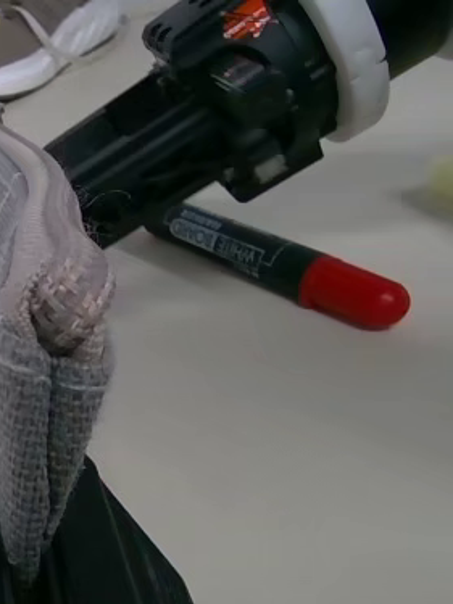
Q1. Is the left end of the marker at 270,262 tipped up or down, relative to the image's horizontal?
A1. Up

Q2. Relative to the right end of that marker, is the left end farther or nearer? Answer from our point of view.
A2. Farther

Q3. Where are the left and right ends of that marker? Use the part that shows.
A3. 154,211 and 402,319

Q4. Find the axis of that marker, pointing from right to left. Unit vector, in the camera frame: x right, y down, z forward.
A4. x=-0.71, y=-0.41, z=0.57

